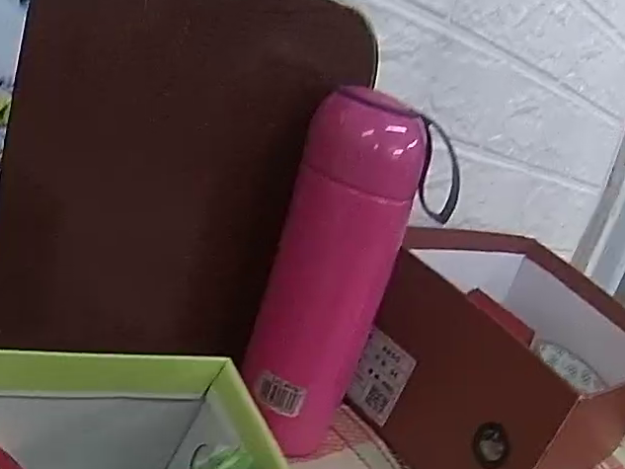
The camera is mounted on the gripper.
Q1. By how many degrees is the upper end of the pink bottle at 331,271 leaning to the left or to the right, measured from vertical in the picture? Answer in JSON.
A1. {"direction": "right", "degrees": 16}

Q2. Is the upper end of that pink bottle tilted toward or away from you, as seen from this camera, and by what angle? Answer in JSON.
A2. {"direction": "toward", "degrees": 19}

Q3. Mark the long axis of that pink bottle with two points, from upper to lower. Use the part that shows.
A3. 373,90 and 272,449

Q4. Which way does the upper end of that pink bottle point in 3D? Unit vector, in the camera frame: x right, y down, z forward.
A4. (0.26, -0.93, -0.27)

